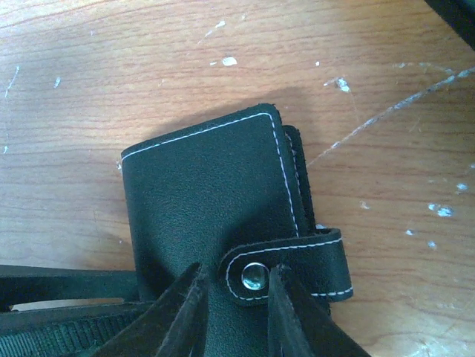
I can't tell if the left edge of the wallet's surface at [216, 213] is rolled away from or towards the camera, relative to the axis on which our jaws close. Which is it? away from the camera
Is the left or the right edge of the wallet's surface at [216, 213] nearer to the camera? the right edge
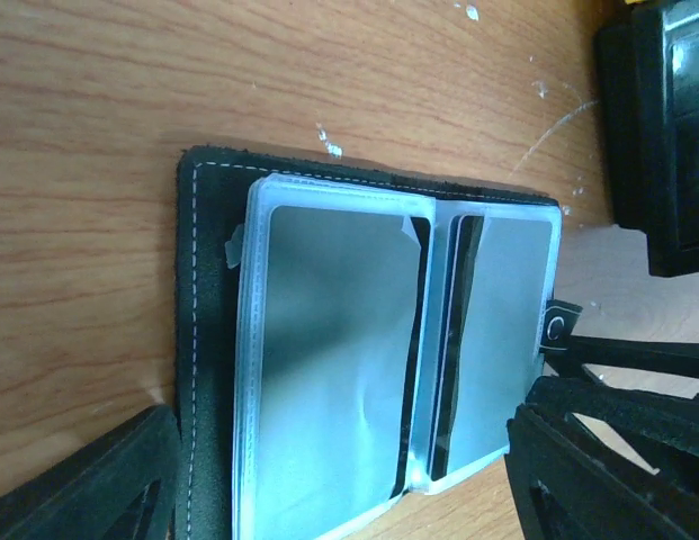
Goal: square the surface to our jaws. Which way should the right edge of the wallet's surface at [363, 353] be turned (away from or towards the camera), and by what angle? turn it towards the camera by 37 degrees
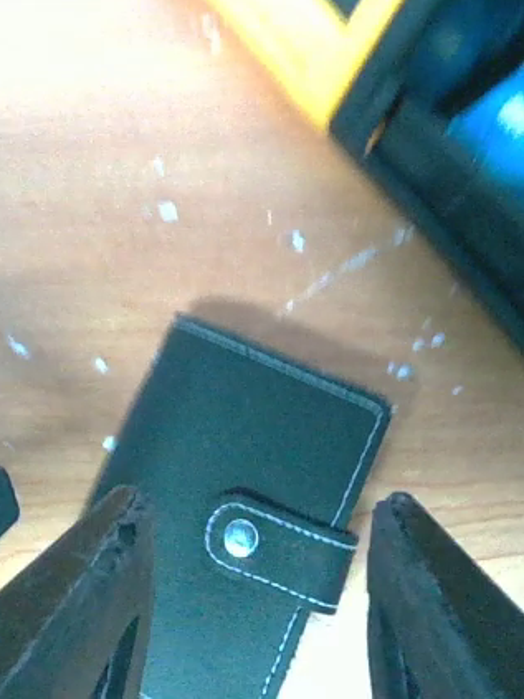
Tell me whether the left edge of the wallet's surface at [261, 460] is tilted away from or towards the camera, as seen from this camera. away from the camera
